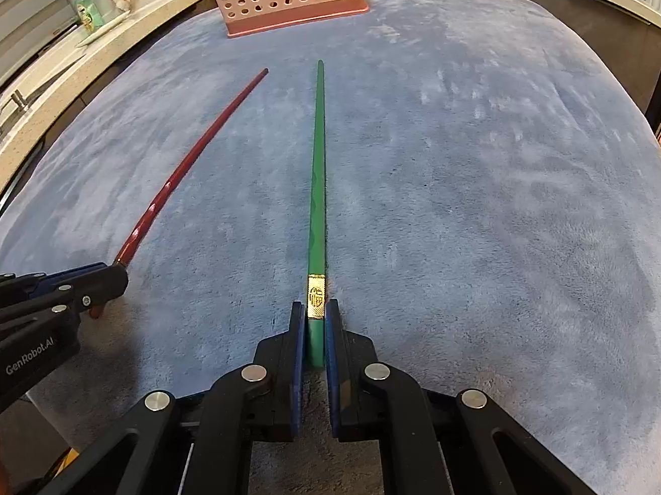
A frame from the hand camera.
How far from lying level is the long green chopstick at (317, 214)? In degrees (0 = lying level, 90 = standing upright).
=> 1 degree
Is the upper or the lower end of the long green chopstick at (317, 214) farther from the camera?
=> Upper
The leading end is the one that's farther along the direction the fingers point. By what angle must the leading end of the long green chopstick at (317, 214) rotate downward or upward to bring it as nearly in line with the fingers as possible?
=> Turn it 42 degrees down
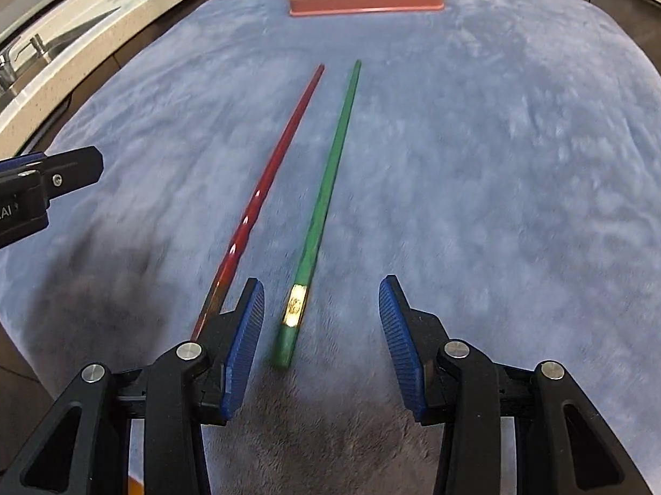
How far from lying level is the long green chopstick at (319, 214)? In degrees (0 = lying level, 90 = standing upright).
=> 1 degree
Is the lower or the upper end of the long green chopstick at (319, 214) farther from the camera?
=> Upper
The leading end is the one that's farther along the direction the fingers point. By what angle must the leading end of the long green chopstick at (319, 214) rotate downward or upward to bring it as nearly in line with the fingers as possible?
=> Turn it 41 degrees down
